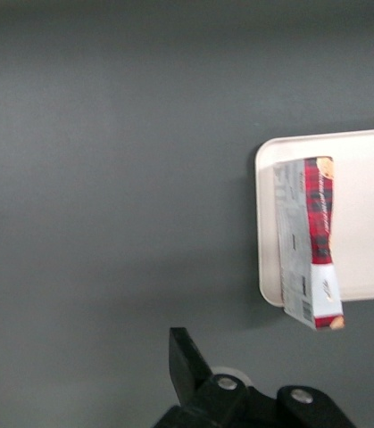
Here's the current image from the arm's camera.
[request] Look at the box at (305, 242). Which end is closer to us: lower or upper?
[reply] upper
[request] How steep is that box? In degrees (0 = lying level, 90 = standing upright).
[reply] 0 degrees
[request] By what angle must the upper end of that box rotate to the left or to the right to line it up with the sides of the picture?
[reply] turn it right by 2 degrees
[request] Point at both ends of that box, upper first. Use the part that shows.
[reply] (303, 158) and (308, 328)
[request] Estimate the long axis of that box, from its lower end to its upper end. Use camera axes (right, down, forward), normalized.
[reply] x=-0.07, y=-0.99, z=-0.12
